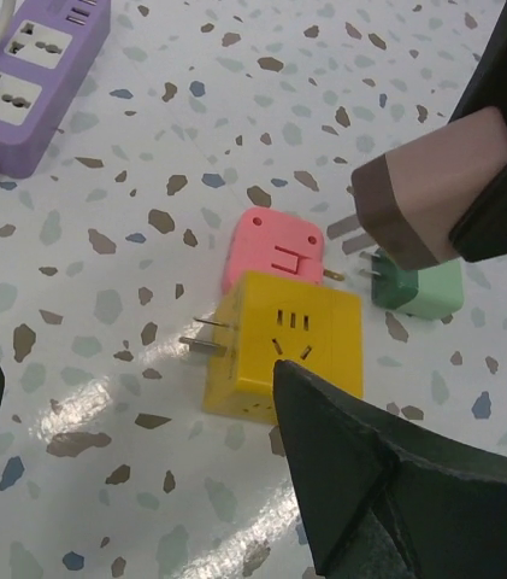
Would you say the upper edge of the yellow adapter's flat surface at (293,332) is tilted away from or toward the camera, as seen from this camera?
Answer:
Away.
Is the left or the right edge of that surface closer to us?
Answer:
Left.
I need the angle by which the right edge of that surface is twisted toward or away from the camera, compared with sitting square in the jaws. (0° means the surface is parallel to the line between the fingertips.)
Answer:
Away by 8°.
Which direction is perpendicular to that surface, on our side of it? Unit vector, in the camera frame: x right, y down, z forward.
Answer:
[0.32, -0.42, -0.85]
